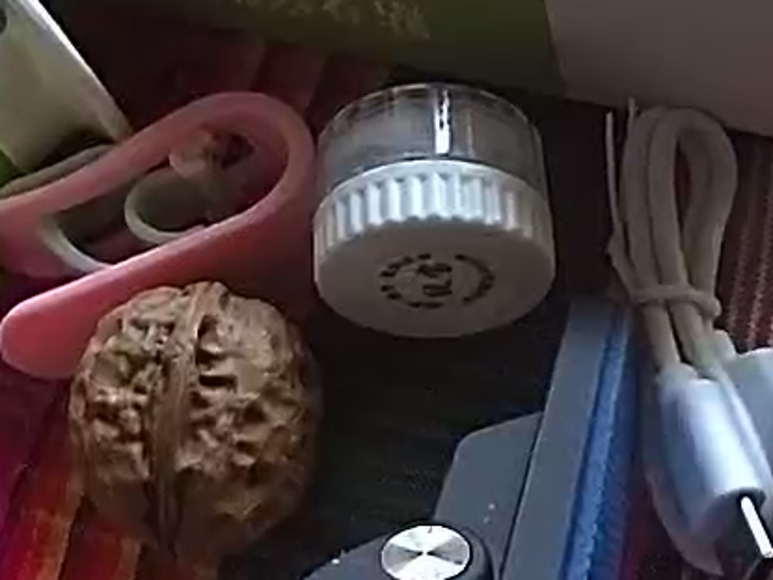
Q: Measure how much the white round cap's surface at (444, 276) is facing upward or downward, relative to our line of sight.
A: 53 deg down
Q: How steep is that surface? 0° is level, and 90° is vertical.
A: 82 deg
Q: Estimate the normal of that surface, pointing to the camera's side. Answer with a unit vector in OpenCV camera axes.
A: (0.03, 0.80, -0.60)
